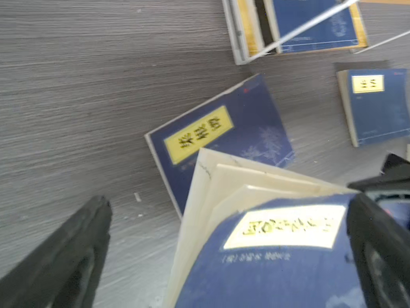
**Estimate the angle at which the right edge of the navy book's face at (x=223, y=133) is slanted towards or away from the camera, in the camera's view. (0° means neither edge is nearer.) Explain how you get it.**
Normal (right, down, forward): [0.42, 0.05, -0.91]
Result: away by 28°

